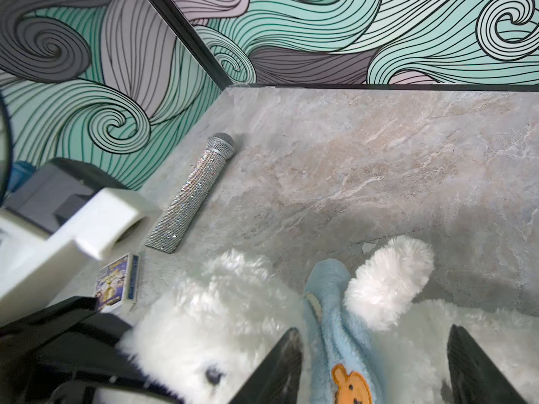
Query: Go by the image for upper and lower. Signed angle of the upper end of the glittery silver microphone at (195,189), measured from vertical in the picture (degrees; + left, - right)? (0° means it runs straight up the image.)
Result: -31
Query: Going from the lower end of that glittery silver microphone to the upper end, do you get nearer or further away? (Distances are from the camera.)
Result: Further away.
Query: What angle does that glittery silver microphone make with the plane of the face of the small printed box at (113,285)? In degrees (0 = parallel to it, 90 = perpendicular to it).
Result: 3 degrees.
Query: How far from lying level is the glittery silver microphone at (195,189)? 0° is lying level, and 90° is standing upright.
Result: 3 degrees.
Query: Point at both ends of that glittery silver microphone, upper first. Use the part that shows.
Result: (228,134) and (158,250)
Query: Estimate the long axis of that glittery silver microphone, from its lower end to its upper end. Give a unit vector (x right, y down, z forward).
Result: [0.39, -0.87, 0.30]
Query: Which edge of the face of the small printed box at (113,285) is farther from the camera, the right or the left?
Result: Left.
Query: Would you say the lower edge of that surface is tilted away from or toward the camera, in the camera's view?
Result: Toward.
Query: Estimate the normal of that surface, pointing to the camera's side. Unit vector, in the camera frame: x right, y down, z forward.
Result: [-0.53, -0.52, -0.67]
